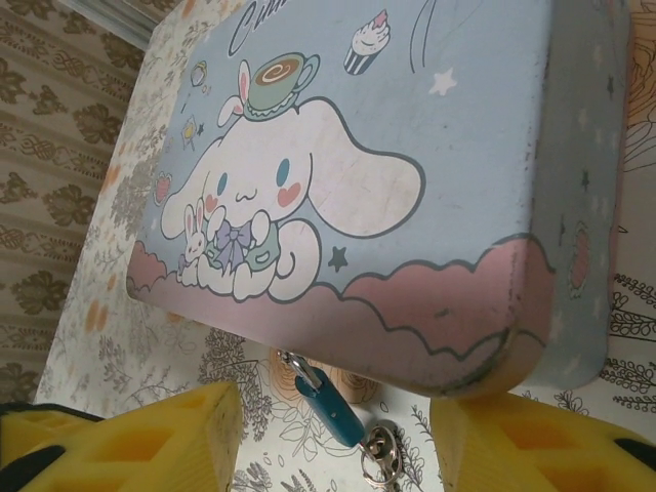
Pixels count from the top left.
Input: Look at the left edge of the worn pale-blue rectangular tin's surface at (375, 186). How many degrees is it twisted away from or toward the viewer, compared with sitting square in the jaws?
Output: 43° away
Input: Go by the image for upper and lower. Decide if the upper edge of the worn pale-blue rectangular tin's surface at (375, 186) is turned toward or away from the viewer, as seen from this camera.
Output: Away
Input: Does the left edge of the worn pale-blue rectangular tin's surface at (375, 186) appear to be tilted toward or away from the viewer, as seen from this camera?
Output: Away
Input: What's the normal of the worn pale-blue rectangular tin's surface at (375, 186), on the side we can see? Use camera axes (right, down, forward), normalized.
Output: x=-0.69, y=-0.25, z=-0.68
